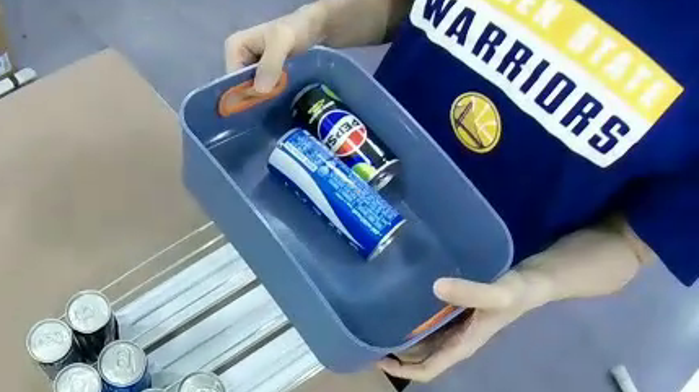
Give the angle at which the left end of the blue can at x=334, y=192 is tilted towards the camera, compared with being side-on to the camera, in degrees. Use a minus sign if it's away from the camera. -15
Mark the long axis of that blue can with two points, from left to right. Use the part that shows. x=277, y=143 and x=390, y=242
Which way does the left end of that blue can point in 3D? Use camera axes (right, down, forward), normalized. x=-0.73, y=-0.65, z=0.23
